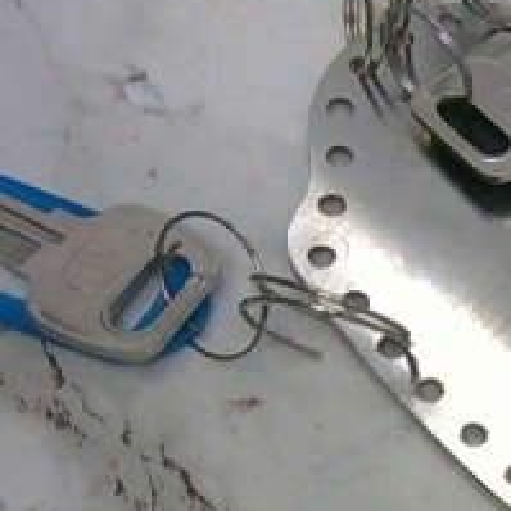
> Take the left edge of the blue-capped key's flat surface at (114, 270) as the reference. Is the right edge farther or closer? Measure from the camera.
Closer.
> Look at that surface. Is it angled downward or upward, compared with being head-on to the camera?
Up.
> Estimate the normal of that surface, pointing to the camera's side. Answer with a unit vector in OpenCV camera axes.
x=-0.18, y=-0.59, z=-0.79
